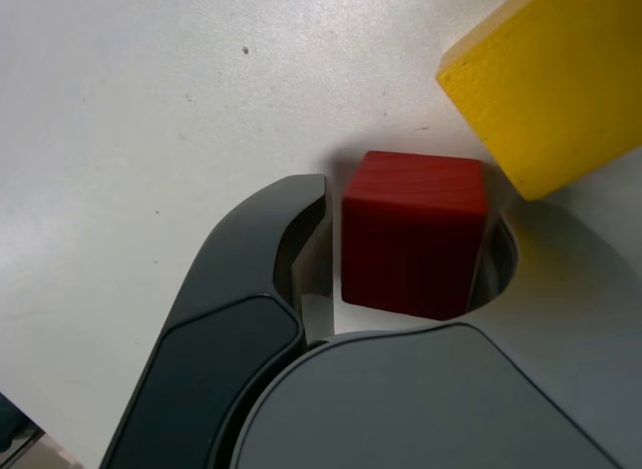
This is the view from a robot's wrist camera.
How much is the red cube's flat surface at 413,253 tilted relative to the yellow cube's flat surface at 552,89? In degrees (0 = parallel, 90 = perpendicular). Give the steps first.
Normal (right, down, forward): (-0.31, 0.42, -0.86)
Other normal: (-0.34, 0.52, -0.79)
Result: 7°
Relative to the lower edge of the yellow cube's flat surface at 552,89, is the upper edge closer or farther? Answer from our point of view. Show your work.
Normal (right, down, forward): (-0.34, 0.52, -0.79)
Result: closer
